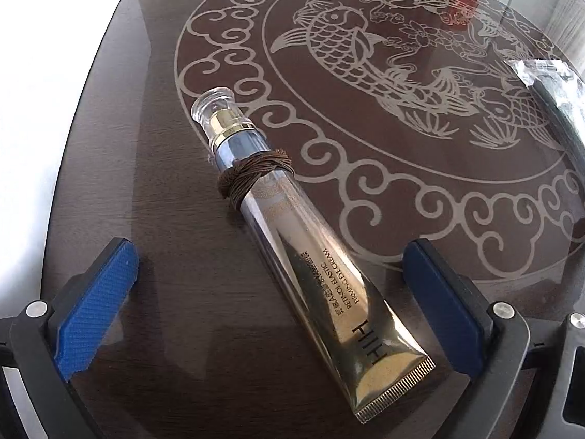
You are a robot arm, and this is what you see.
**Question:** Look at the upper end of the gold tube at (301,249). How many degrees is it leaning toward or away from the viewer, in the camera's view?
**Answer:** 9° away from the viewer

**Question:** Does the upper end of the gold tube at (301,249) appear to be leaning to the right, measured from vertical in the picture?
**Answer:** no

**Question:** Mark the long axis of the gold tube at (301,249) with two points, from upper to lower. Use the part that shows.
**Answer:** (205,91) and (399,402)

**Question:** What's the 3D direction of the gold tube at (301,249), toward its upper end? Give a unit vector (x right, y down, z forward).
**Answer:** x=-0.52, y=-0.83, z=0.21

